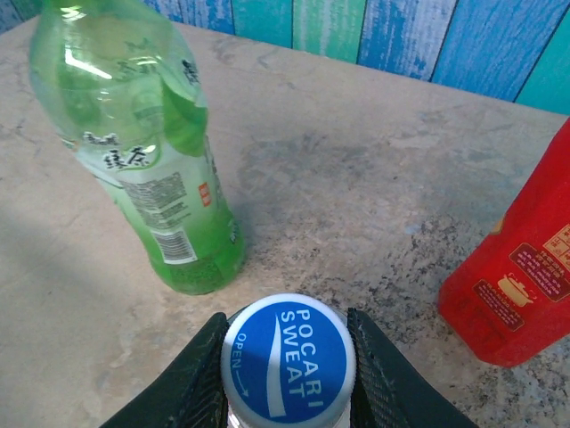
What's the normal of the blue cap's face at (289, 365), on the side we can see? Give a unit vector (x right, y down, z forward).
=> (-0.01, -0.63, -0.78)
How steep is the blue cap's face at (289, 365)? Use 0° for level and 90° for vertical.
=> 4 degrees
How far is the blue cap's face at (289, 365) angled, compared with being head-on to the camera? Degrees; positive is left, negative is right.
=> 0
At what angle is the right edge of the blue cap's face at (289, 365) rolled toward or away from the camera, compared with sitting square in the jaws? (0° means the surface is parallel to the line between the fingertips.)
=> away by 1 degree
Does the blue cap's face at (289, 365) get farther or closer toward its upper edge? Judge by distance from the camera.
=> farther
